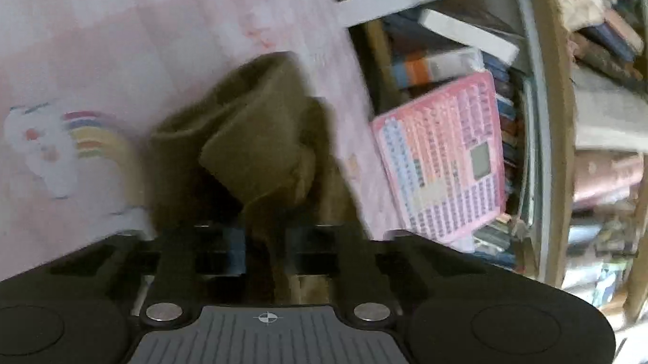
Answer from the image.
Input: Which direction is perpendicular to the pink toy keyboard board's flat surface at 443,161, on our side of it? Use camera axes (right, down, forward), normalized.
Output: [0.19, 0.50, -0.84]
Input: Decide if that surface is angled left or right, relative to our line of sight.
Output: Right.
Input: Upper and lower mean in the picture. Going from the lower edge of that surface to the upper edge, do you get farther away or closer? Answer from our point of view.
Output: Closer.
